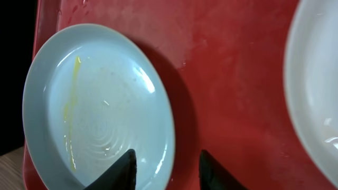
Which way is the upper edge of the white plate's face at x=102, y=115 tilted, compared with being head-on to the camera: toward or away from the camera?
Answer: Toward the camera
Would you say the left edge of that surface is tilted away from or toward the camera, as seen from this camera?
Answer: Away from the camera
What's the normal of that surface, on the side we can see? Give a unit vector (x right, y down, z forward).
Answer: x=-0.38, y=0.08, z=-0.92
